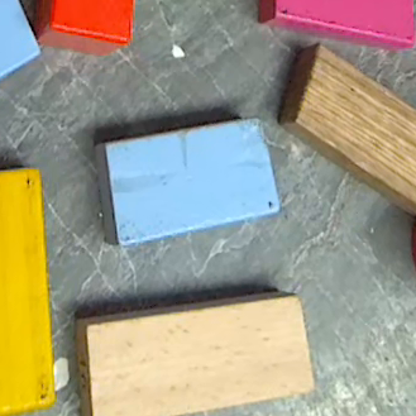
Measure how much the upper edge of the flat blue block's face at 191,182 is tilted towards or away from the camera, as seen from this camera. 0 deg.
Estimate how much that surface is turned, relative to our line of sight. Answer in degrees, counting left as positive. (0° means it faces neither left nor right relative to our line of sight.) -21
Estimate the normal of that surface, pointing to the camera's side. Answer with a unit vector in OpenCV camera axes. [0.37, 0.01, -0.93]
